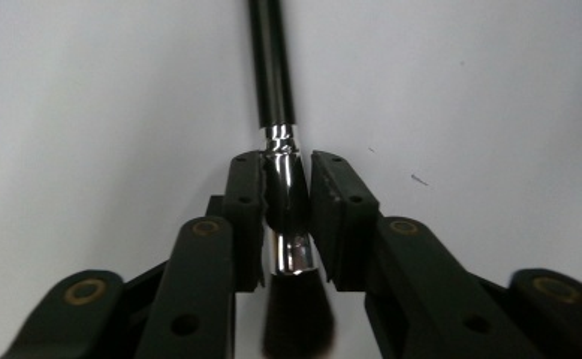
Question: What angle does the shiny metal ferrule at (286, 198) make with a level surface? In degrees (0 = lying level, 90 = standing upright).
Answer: 4 degrees

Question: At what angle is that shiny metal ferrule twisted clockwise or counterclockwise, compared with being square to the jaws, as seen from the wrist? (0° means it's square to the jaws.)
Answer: 4 degrees CCW

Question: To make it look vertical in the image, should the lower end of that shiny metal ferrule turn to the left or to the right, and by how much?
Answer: turn it 4 degrees left

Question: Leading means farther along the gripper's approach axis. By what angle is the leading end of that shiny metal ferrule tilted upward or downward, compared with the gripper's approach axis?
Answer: 71 degrees up

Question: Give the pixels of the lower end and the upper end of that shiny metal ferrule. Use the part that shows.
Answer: (291, 274) and (281, 124)

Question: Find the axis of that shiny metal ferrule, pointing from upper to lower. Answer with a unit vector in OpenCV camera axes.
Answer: [0.07, 1.00, -0.02]

